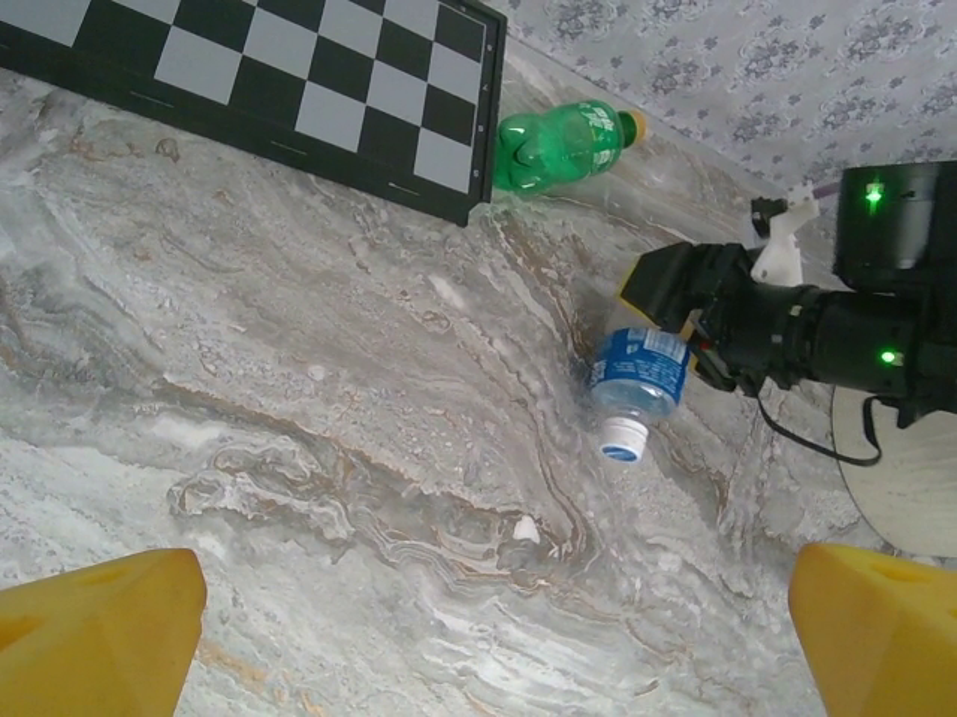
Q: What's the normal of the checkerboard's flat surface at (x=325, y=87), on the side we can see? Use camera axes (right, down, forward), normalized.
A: (0.45, -0.25, -0.86)
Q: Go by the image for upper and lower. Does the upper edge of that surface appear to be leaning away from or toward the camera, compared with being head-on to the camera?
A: Away.
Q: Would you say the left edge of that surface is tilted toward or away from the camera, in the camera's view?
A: Toward.
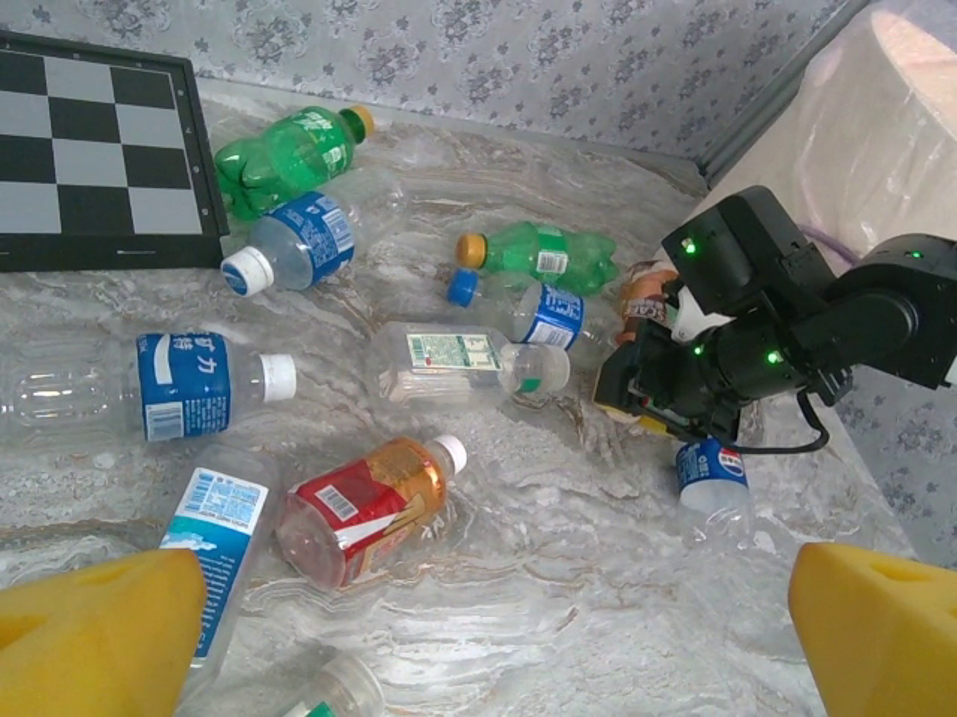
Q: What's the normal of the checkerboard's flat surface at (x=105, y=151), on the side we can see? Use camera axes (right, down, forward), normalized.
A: (0.42, -0.47, -0.77)
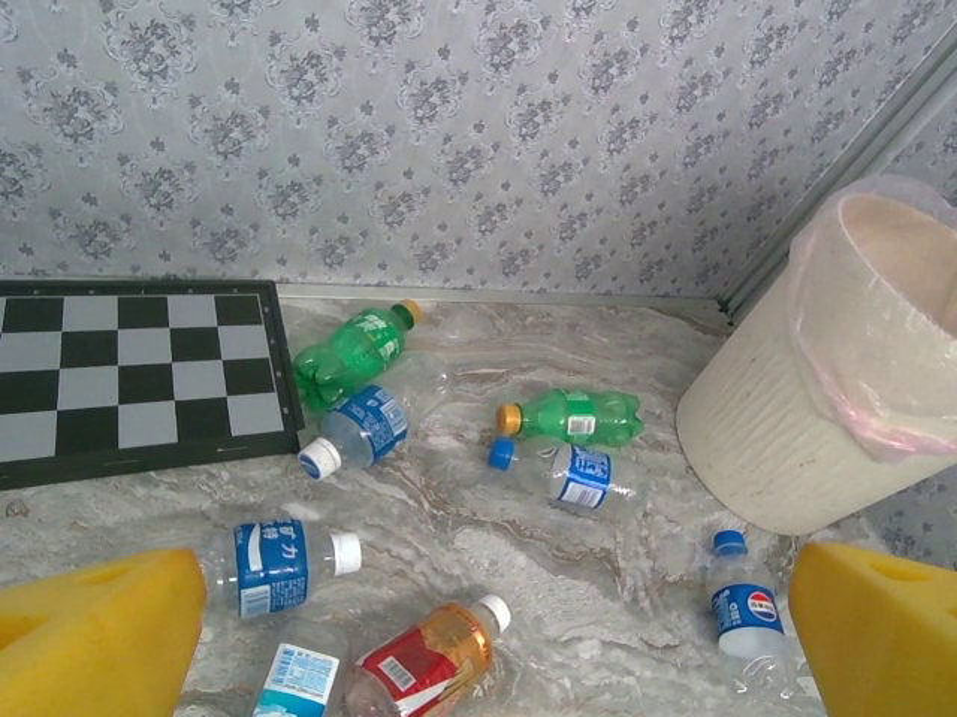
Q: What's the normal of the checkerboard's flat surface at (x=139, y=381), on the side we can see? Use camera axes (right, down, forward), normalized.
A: (0.33, -0.63, -0.71)
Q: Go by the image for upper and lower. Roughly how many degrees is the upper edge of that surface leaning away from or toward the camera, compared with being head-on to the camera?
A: 37 degrees away.
